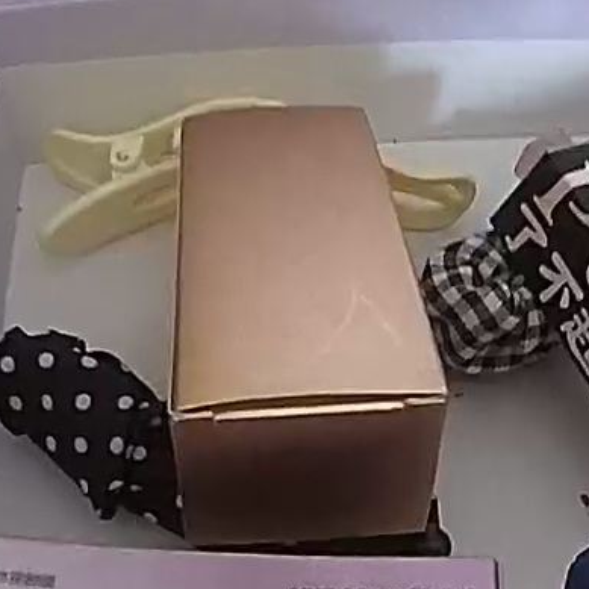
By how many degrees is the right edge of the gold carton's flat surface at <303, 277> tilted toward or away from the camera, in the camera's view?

3° away

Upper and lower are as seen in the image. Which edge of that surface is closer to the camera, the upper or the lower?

Lower

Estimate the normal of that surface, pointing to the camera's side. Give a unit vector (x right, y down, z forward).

[0.03, -0.79, -0.61]

